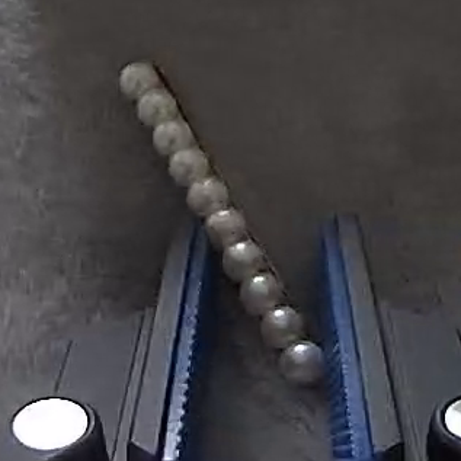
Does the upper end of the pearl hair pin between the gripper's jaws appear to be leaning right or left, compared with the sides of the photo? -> left
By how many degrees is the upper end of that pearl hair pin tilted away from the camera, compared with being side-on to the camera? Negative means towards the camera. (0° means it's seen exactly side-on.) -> 28
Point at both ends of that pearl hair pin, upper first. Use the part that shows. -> (132, 62) and (316, 382)
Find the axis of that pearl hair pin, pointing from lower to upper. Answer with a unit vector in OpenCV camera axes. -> [-0.45, -0.78, 0.44]
